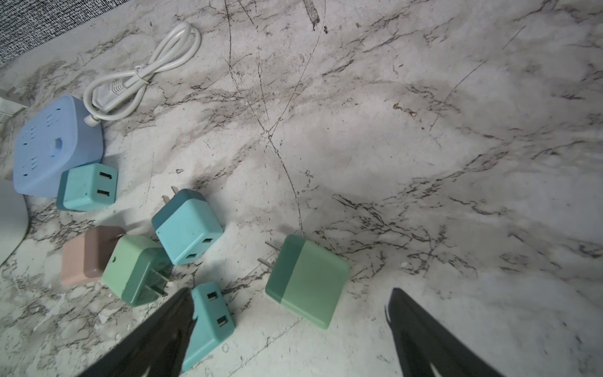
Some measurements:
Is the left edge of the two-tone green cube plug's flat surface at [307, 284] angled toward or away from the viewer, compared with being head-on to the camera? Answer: away from the viewer
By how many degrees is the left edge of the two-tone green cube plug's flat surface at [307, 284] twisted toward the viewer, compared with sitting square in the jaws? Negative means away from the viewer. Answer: -12
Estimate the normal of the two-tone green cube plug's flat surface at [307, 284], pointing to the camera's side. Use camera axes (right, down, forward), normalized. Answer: x=-0.16, y=-0.20, z=-0.97
